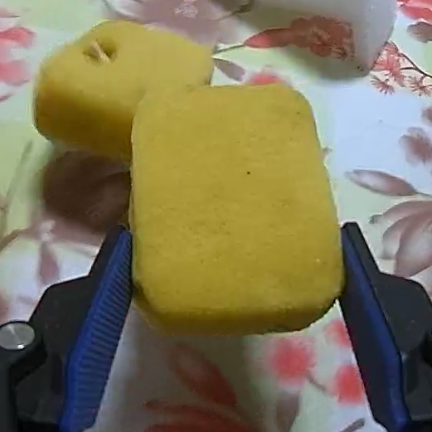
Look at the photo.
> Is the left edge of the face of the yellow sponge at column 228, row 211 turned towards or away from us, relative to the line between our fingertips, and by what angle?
towards us by 3°
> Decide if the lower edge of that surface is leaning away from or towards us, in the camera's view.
towards us
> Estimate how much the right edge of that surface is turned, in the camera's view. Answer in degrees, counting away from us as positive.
4
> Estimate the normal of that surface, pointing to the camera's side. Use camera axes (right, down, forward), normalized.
(0.04, -0.43, -0.90)
